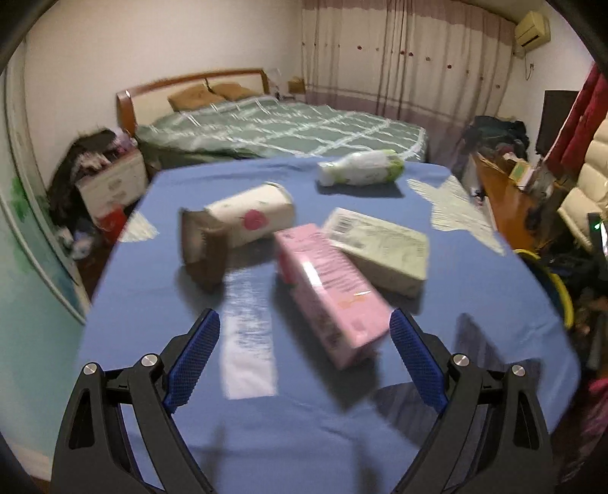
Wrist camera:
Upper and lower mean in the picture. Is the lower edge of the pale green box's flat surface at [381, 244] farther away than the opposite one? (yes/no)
No.
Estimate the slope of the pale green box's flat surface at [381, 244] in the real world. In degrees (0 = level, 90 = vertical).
1°.
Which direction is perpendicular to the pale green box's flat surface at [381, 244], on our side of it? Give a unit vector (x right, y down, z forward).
x=0.06, y=-0.74, z=-0.67
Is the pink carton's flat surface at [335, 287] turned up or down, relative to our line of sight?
Up.
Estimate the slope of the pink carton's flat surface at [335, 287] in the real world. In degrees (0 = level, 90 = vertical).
1°.
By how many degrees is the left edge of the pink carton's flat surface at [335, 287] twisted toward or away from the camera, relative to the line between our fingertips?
2° toward the camera.
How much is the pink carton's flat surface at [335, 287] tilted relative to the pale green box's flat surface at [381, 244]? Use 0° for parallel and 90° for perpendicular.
1°.
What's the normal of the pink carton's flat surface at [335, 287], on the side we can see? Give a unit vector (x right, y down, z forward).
x=0.07, y=-0.72, z=-0.69
